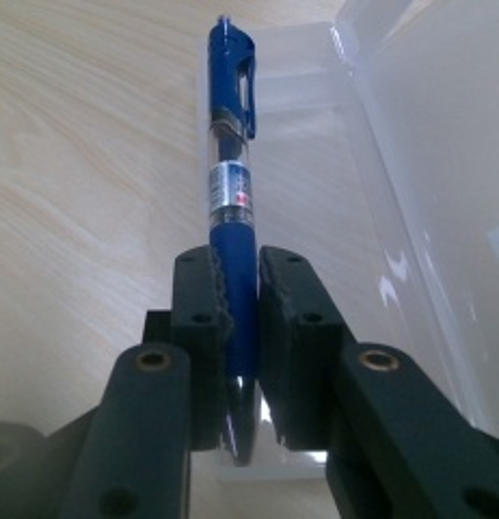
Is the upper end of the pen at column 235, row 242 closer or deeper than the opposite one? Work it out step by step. Ends: upper column 222, row 16; lower column 248, row 463
Axis, lower to upper (right, down, forward): (-0.06, -0.89, 0.46)
Result: Deeper.
